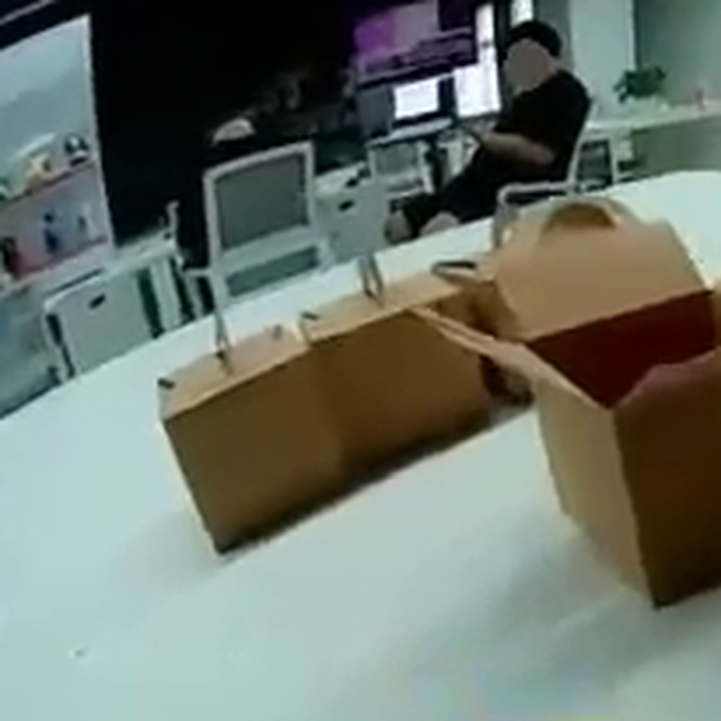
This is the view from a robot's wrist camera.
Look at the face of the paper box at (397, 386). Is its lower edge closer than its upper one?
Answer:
nope
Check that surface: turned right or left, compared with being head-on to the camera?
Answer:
right
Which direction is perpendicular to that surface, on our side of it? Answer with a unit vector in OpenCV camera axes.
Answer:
(0.20, 0.22, -0.96)
